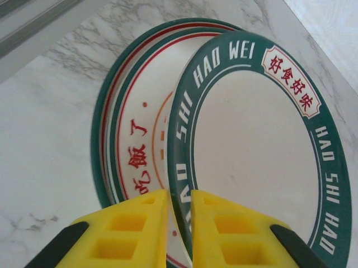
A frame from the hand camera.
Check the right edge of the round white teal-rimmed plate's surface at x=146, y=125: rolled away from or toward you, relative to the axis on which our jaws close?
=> Away from me.
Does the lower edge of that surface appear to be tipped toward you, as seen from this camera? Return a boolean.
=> True
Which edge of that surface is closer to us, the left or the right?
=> The left edge.
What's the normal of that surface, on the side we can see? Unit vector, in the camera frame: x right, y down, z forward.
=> (0.48, -0.16, -0.86)
